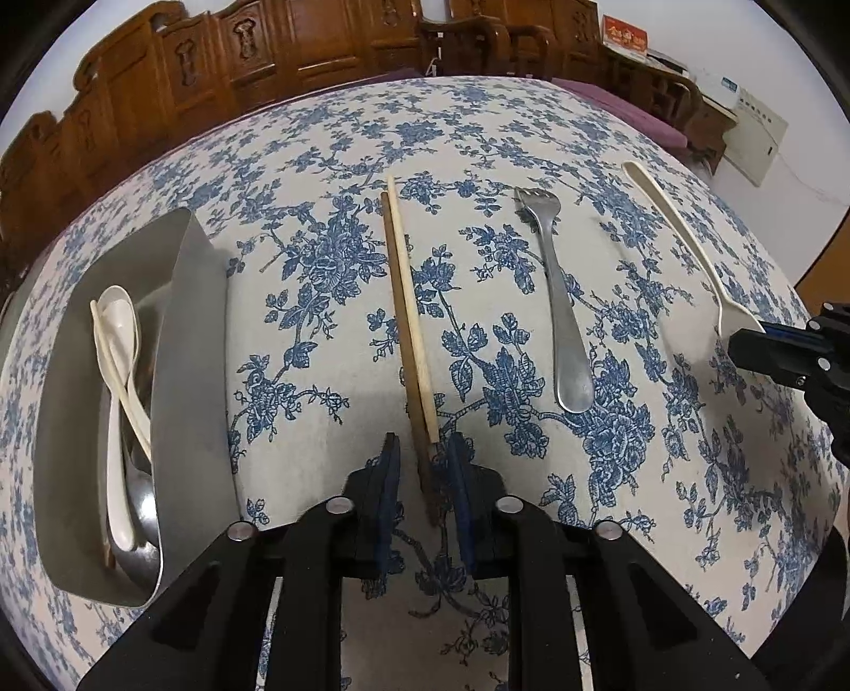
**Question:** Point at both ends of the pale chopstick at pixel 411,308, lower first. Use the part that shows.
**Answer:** 434,443 and 389,174

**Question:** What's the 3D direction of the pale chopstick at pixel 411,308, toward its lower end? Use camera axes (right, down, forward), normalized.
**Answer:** x=0.16, y=0.86, z=-0.49

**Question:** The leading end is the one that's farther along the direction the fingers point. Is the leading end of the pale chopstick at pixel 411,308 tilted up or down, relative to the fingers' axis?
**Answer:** Up.

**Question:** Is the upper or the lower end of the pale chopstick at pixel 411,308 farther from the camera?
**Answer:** Upper.

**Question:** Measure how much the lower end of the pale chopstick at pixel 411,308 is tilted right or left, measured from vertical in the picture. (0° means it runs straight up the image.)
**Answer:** 10 degrees right.

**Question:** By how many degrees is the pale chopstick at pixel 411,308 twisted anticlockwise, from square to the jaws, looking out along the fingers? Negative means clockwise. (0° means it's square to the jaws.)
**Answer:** 12

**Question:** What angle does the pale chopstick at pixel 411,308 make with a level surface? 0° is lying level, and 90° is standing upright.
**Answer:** 1 degree.

